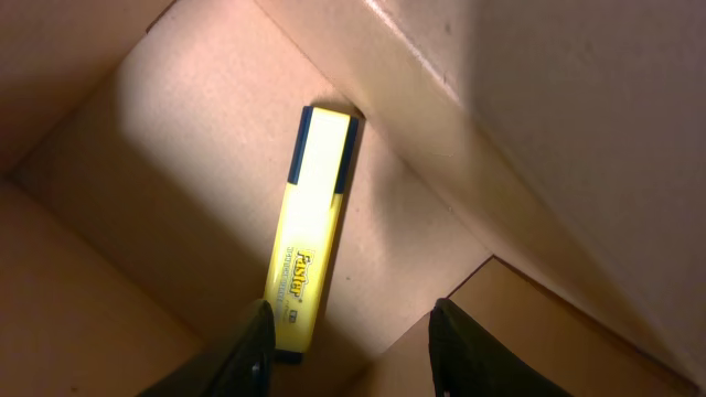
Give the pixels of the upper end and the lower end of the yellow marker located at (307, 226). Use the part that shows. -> (330, 110) and (282, 351)
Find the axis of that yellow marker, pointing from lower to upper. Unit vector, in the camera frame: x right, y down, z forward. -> [0.21, -0.96, -0.17]
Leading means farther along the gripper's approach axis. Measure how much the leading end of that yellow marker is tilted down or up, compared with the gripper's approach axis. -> Up by 75°
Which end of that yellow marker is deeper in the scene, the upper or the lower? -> Lower
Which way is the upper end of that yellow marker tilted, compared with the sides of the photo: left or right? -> Right
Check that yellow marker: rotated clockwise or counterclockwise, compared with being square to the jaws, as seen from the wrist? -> Clockwise
